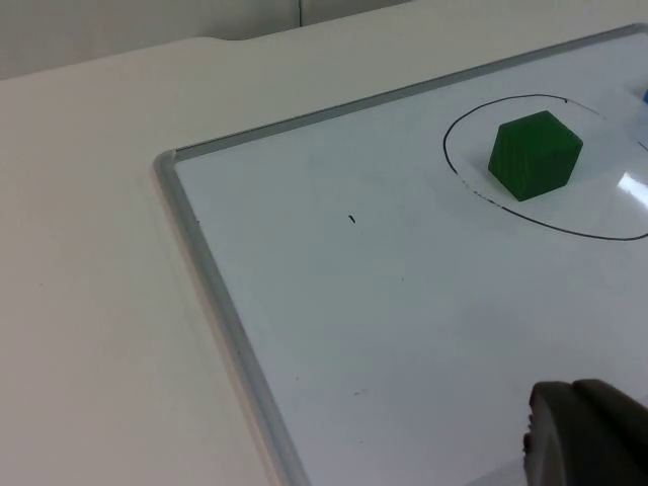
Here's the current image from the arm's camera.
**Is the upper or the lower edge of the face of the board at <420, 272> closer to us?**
the lower edge

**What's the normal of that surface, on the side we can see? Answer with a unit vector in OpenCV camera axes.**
[-0.01, -0.68, -0.73]

